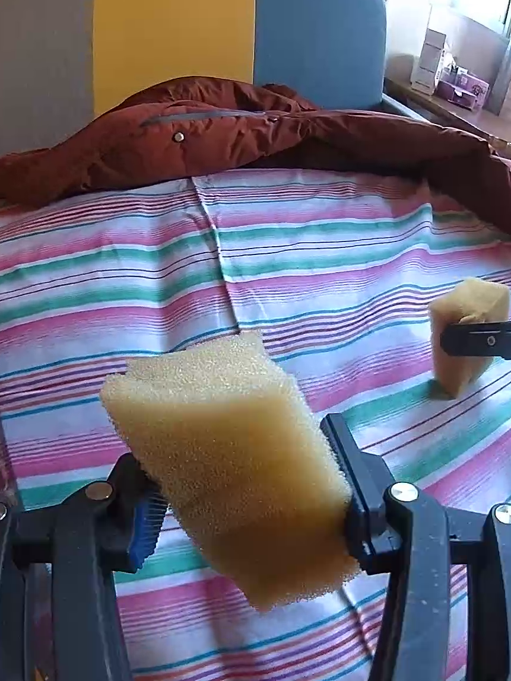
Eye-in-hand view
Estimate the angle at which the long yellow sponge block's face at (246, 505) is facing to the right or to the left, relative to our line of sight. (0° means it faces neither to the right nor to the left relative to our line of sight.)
1° to the right.
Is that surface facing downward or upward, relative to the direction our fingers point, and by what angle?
6° upward.
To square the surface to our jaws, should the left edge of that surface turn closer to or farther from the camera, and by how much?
Turn it 1° farther from the camera.
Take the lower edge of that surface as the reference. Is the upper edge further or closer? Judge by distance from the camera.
Closer.
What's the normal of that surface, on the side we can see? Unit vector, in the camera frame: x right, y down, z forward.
(0.04, 0.21, -0.98)
